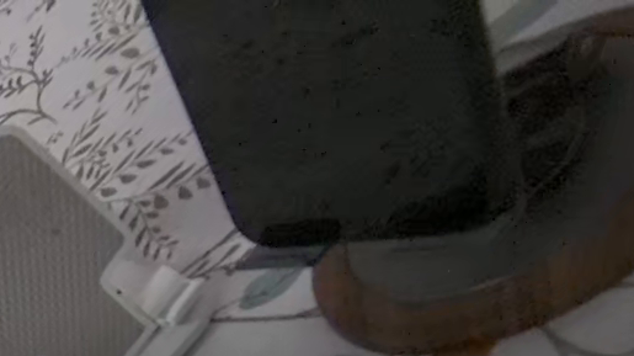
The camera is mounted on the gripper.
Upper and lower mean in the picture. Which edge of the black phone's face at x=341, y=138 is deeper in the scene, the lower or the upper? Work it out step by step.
Normal (right, down, forward): (-0.46, 0.63, -0.63)
Result: Lower
